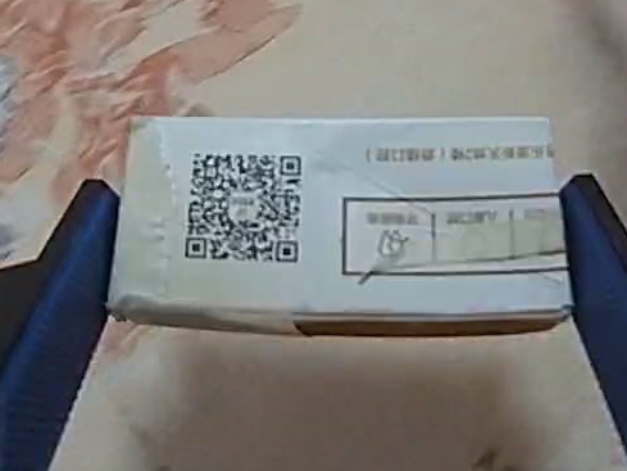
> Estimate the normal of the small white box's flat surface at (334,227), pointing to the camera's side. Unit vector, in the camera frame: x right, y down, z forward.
[-0.06, -0.28, -0.96]
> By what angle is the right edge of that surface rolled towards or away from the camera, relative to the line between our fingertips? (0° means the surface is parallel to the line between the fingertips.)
2° towards
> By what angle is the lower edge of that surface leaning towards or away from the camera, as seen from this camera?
17° towards
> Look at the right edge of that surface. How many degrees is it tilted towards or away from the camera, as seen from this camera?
2° towards
